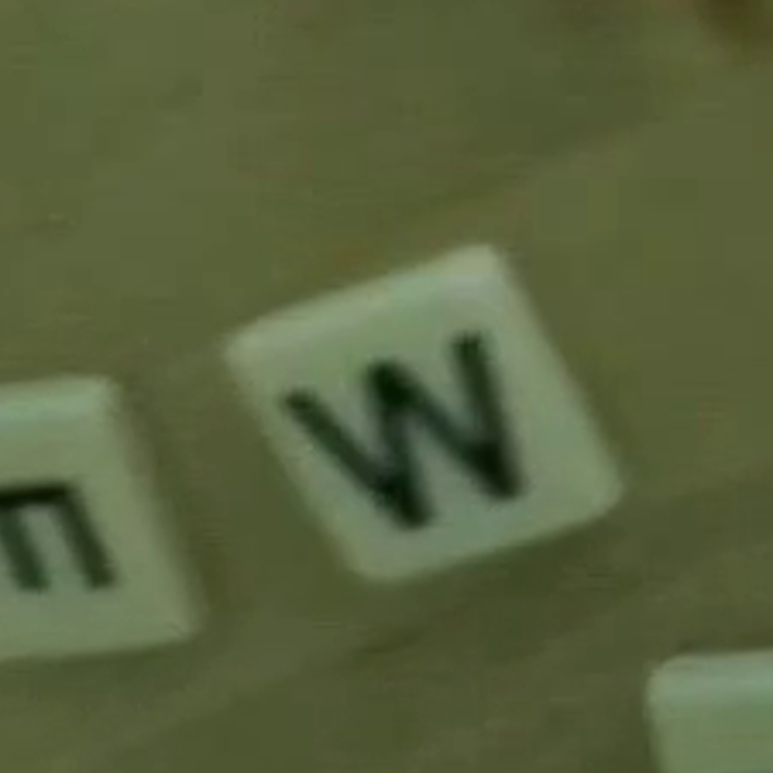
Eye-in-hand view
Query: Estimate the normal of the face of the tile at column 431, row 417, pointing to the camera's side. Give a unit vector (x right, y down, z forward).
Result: [-0.28, 0.44, -0.85]
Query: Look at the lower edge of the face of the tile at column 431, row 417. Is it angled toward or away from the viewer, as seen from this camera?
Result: away from the viewer
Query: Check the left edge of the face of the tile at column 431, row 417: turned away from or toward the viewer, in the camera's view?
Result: away from the viewer
